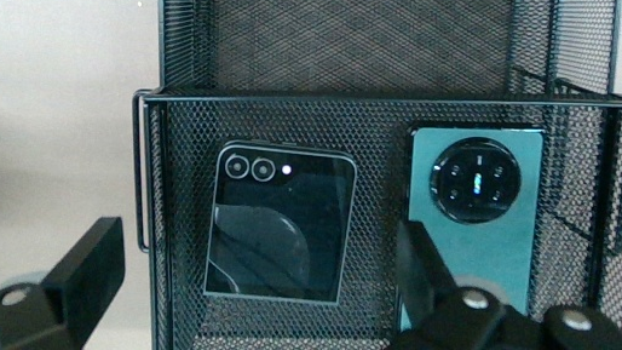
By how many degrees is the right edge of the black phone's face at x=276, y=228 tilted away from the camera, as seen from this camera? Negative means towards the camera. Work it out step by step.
Normal (right, down, forward): x=0.06, y=0.34, z=-0.94
Result: 0
